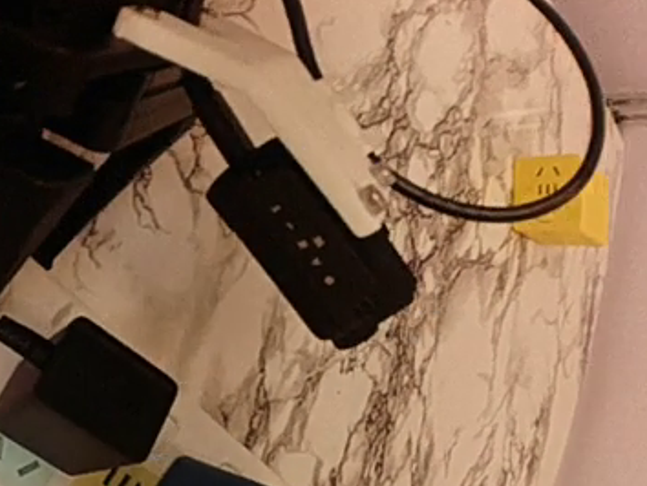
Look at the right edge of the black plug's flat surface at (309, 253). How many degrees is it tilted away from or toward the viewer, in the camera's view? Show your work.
Normal (right, down, forward): (-0.17, 0.35, -0.92)
Result: toward the viewer by 11°
